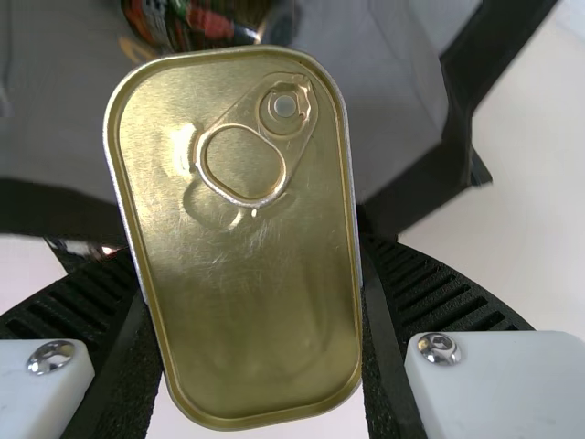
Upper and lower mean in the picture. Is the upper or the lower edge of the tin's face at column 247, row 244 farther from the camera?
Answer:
lower
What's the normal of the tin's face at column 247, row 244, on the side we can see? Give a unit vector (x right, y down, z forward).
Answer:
[0.11, 0.14, -0.98]
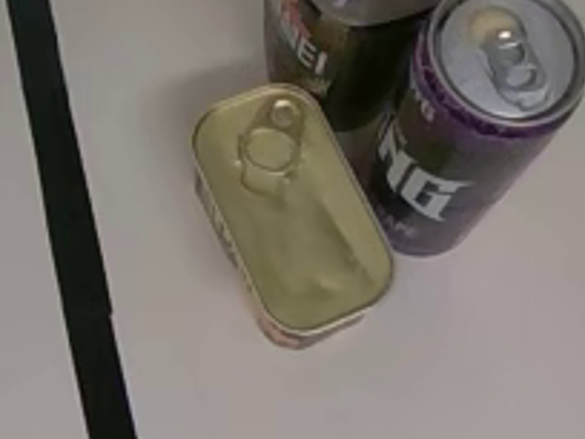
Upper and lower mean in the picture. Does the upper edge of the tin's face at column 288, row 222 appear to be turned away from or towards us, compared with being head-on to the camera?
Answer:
away
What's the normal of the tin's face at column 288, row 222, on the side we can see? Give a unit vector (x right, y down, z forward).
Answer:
[0.04, -0.25, -0.97]
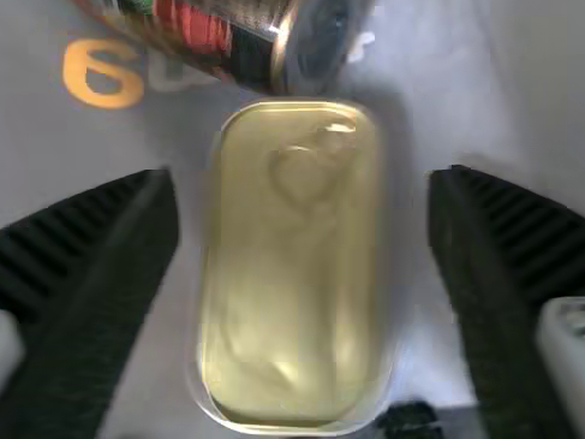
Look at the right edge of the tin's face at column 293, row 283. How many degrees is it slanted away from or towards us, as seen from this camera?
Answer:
10° towards
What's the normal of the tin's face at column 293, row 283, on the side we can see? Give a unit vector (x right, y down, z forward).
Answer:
[-0.17, -0.19, -0.97]
